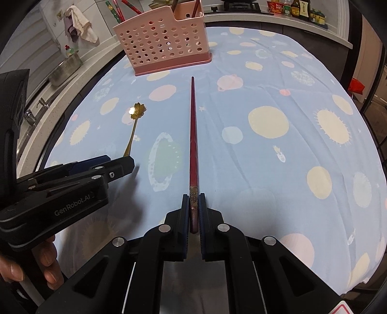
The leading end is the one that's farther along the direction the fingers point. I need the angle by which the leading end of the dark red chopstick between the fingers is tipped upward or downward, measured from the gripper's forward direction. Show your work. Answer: Ends: upper 192,76; lower 194,233
Axis, lower to upper (right, down, forward): x=-0.01, y=-0.84, z=0.54
Fingers: x=0.00, y=-0.22, z=0.98
Result: 44° up
